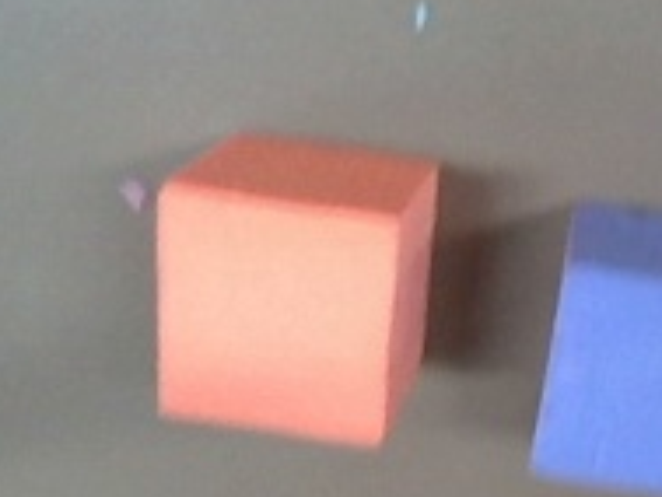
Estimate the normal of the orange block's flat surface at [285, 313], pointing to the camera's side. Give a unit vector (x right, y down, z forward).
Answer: x=-0.23, y=0.29, z=-0.93
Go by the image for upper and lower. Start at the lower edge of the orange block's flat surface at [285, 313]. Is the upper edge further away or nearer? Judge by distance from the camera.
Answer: Nearer
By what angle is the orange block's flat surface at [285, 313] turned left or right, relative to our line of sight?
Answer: Left by 16 degrees
